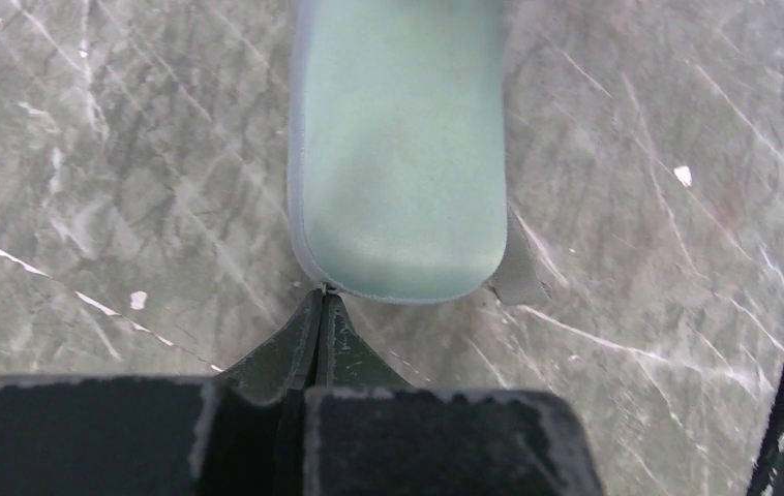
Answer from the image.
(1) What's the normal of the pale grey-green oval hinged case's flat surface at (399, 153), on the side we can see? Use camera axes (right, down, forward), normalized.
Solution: (0.19, -0.23, -0.95)
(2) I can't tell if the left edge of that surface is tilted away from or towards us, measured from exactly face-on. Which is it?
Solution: towards
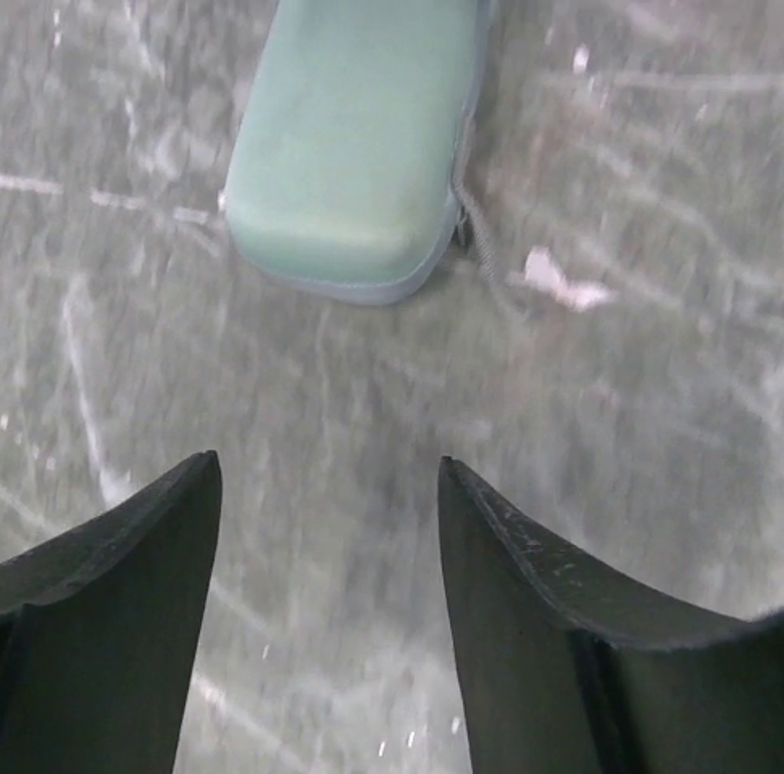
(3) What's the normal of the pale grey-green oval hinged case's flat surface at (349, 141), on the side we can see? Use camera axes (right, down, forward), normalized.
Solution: (-0.10, -0.13, -0.99)
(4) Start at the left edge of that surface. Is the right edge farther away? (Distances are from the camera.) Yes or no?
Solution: no
